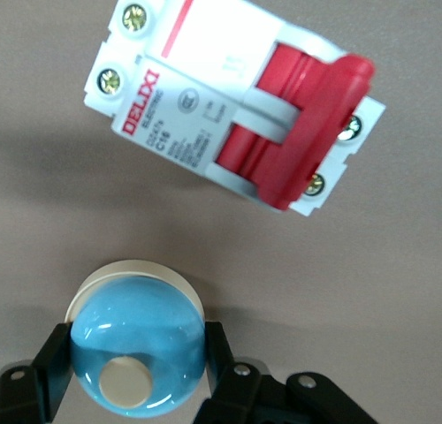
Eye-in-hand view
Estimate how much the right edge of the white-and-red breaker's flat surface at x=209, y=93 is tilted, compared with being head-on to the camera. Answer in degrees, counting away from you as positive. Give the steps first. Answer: Normal (right, down, forward): x=-0.01, y=0.24, z=-0.97
Result: -2
